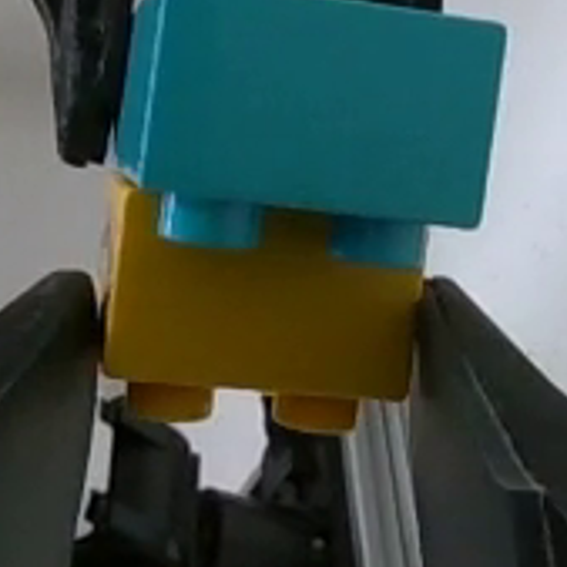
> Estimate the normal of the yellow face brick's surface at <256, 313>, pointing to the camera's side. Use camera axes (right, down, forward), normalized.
x=0.05, y=0.26, z=-0.97
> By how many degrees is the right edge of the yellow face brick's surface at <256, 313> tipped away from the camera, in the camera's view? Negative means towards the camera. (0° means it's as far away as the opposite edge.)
2
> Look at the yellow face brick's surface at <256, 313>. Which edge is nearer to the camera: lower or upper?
The upper edge.
